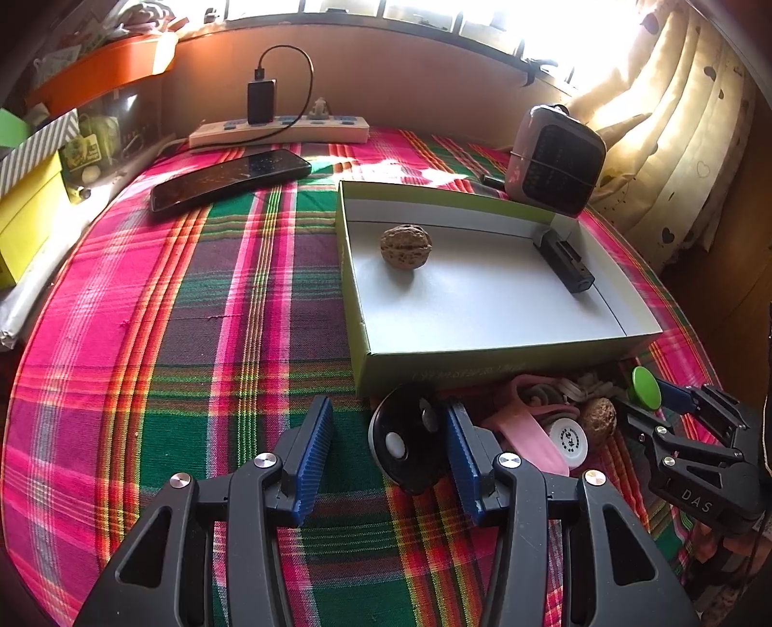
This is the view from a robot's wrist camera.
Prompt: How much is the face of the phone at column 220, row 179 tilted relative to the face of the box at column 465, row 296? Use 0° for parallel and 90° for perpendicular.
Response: 1°

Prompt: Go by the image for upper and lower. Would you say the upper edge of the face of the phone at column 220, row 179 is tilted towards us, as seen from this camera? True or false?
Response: False

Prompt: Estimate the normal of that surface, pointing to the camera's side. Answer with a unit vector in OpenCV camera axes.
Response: x=0.17, y=-0.64, z=-0.75

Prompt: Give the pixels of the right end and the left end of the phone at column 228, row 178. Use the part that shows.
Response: column 310, row 159 and column 150, row 206

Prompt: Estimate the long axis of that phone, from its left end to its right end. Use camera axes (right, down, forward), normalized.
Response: x=0.77, y=-0.38, z=0.51

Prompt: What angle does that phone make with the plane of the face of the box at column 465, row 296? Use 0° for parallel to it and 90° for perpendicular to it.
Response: 0°

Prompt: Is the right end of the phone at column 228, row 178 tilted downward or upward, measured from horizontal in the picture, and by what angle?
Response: 16° up

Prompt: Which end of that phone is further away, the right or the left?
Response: Right

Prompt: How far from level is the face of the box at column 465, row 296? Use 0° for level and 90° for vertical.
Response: 1°

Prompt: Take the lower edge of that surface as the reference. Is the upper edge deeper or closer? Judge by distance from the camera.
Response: Deeper

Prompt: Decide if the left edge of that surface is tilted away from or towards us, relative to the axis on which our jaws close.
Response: Towards

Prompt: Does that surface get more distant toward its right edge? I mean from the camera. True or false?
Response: True

